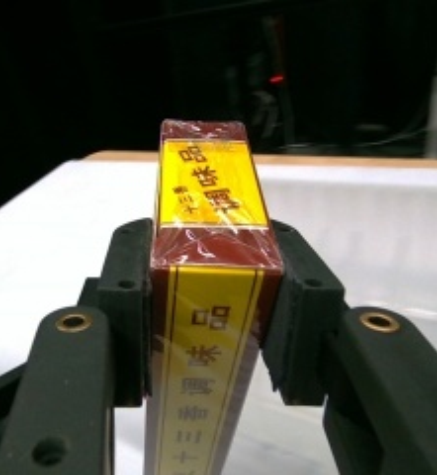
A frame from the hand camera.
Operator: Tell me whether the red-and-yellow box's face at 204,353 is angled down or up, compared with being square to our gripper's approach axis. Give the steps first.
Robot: Normal (right, down, forward): x=0.10, y=0.56, z=-0.82
Fingers: x=-0.13, y=-0.31, z=0.94
Result: Down
